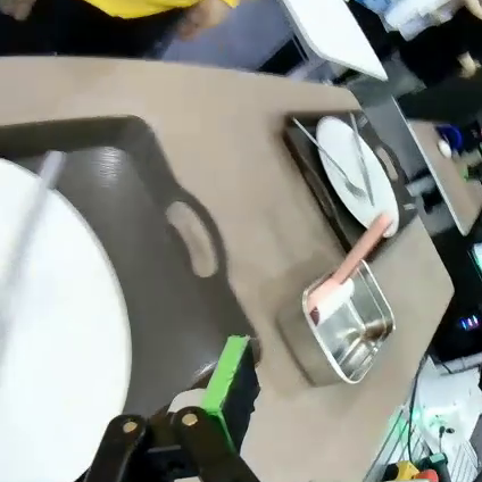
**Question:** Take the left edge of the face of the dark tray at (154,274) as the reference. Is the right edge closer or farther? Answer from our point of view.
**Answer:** Farther.

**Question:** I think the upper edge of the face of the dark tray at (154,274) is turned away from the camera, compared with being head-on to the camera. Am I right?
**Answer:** Yes.

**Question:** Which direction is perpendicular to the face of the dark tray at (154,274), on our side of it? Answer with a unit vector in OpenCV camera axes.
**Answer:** [0.65, -0.39, -0.66]

